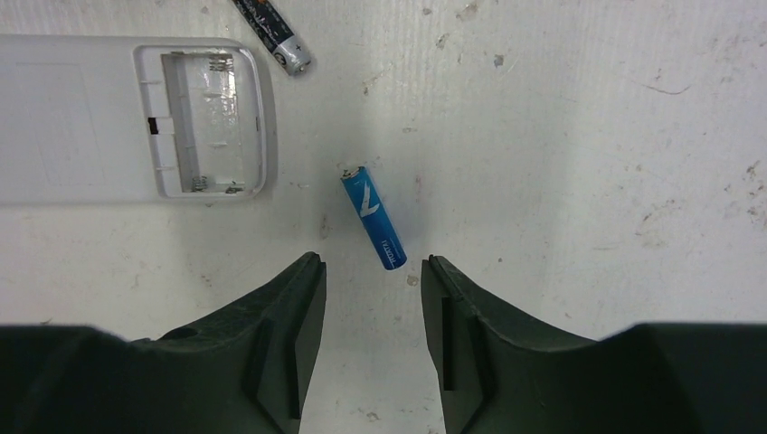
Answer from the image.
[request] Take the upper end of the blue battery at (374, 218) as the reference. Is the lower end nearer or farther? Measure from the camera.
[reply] Farther.
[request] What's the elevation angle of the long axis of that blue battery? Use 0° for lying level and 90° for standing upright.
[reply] 0°.
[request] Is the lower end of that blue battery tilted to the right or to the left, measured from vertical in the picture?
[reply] Right.
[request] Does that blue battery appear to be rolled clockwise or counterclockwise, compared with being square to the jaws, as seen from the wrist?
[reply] CCW.
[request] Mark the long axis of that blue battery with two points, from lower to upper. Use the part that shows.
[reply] (398, 267) and (350, 168)
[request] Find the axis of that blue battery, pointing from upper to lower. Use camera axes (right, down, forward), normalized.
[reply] x=0.41, y=0.85, z=0.34
